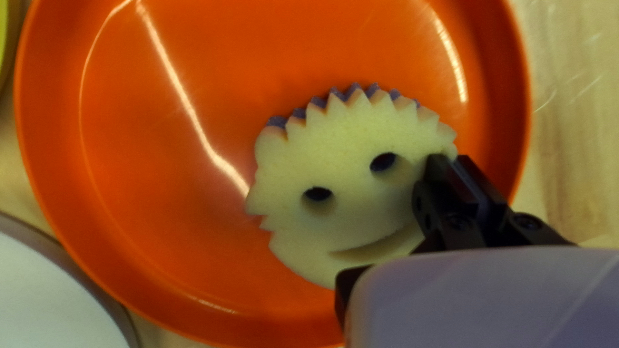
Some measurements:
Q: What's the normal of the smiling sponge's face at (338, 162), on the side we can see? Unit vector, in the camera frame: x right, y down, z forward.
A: x=-0.02, y=0.44, z=-0.90
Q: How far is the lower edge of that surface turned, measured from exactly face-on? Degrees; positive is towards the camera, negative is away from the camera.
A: -24
